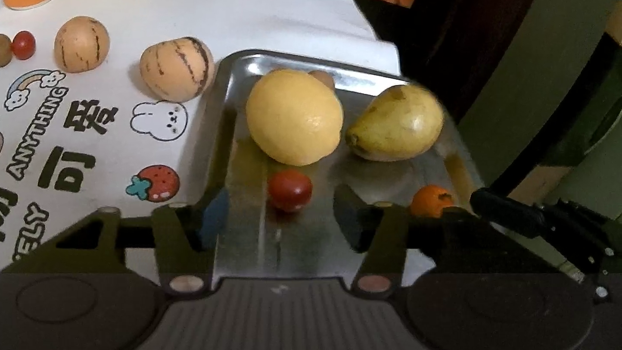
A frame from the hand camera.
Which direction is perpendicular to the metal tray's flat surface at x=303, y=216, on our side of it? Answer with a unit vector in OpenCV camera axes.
[0.30, -0.58, -0.76]
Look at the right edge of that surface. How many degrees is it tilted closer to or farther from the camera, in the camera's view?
farther from the camera by 19 degrees
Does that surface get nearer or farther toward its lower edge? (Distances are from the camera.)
nearer
